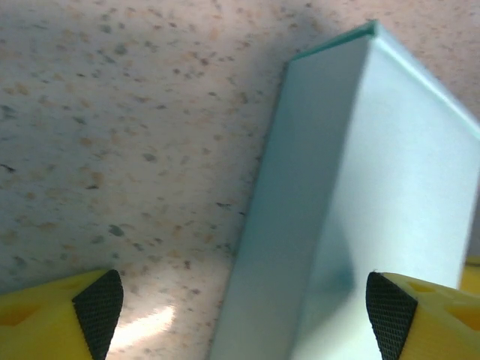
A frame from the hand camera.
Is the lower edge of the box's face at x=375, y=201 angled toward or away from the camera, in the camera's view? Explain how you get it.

Normal (right, down, forward): (0.51, 0.08, -0.85)
Result: Away from the camera.

